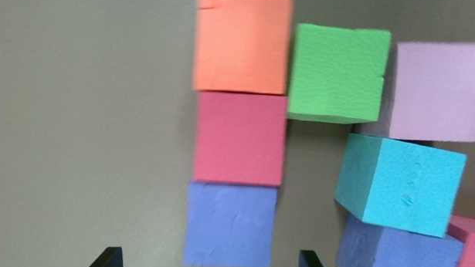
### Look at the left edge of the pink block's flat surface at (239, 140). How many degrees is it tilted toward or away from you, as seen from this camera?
1° toward me

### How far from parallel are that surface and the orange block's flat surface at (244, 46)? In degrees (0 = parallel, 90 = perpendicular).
3°

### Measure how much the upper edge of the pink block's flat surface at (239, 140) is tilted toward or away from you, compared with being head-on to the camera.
2° toward me

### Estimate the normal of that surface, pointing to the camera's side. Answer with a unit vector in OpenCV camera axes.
(0.02, 0.01, -1.00)

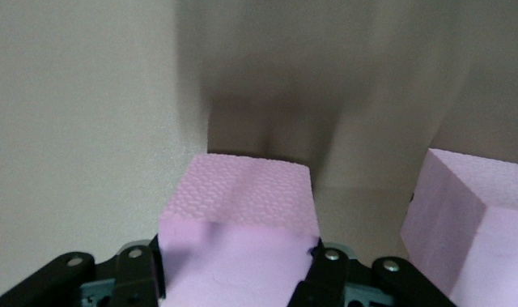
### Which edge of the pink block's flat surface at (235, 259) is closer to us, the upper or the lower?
the upper edge

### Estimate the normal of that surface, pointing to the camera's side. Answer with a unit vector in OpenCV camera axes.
(-0.04, 0.37, -0.93)

